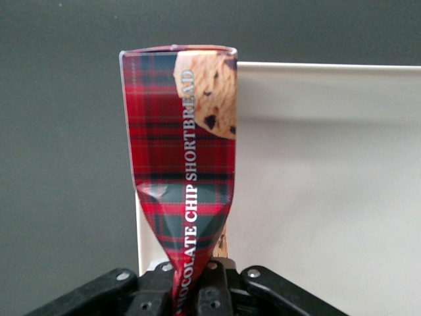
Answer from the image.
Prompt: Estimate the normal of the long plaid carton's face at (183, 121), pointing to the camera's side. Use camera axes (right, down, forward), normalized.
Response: (0.05, 0.26, -0.96)

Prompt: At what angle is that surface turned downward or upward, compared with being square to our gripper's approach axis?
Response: Down by 6°.

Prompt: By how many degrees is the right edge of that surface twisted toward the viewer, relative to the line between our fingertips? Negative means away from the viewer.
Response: -3

